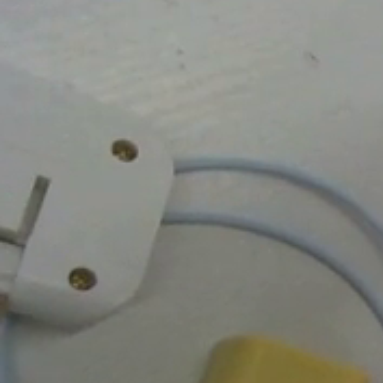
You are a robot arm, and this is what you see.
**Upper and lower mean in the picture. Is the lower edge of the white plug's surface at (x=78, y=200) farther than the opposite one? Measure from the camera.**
No.

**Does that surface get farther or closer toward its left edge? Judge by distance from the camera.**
Closer.

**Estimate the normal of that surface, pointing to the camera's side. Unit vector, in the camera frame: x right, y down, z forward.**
x=0.23, y=-0.23, z=-0.94

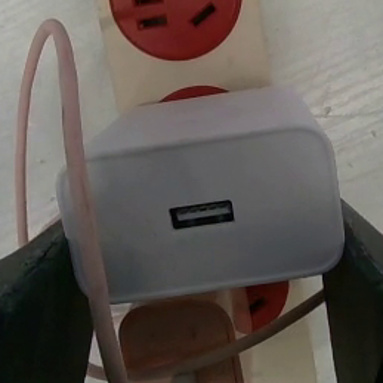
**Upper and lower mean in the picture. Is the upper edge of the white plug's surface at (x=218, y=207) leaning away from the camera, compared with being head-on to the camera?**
No.

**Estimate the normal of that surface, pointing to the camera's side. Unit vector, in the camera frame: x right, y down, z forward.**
x=-0.09, y=0.31, z=-0.95

